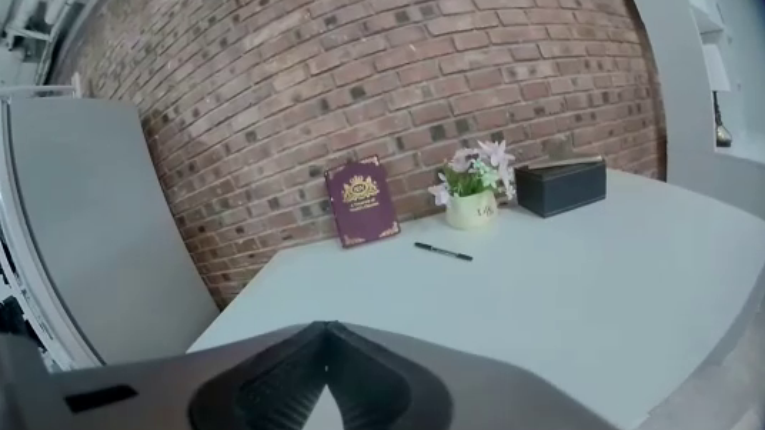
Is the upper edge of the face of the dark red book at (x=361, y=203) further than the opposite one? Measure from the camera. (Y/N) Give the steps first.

Normal (right, down, forward): (0.00, -0.13, -0.99)
Result: Y

